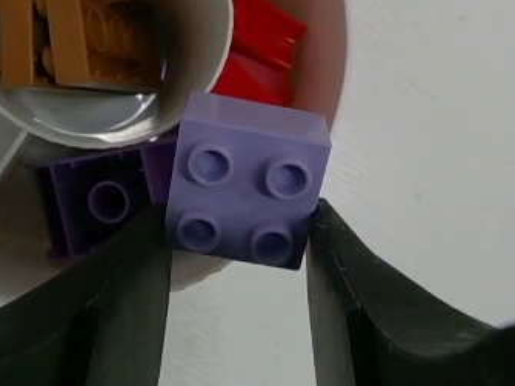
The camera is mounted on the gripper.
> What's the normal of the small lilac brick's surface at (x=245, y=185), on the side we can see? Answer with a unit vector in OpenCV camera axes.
(-0.02, 0.33, -0.94)
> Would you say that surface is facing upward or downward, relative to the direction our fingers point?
Upward
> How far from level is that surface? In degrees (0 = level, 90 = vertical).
23 degrees
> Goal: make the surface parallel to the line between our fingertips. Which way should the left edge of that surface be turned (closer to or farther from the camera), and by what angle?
Turn it 1 degree closer to the camera
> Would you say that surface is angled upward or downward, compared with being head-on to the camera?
Downward
